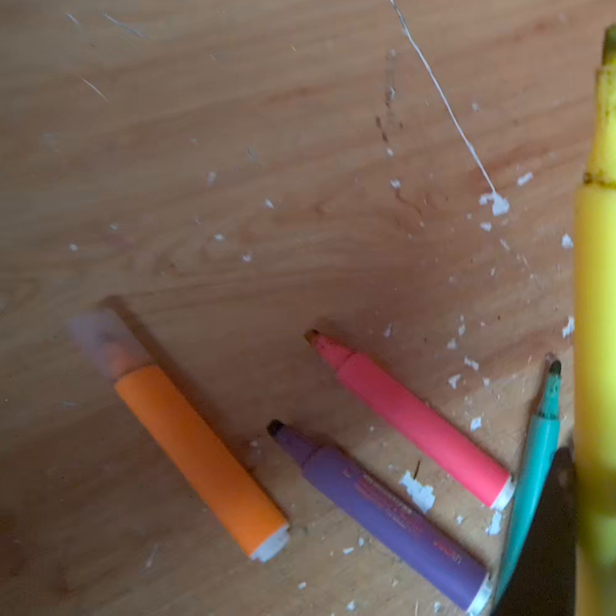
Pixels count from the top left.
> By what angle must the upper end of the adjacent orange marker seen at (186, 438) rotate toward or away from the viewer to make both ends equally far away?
Turn it 22 degrees toward the viewer.
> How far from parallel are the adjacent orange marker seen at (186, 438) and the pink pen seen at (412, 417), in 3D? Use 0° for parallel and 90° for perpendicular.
7 degrees.
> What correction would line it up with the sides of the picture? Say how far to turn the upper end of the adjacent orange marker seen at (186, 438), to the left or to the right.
Turn it 39 degrees right.
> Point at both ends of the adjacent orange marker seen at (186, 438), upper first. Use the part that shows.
(84, 313) and (278, 552)
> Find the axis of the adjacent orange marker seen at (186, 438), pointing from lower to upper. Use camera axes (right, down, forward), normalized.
[-0.57, -0.71, 0.41]
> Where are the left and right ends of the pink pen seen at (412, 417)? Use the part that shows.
(310, 330) and (510, 499)
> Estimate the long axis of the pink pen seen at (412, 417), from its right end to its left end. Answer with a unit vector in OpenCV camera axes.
[-0.65, -0.63, 0.42]
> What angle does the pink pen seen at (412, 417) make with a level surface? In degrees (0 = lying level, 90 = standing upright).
0 degrees.
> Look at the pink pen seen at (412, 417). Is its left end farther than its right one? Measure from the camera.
Yep.
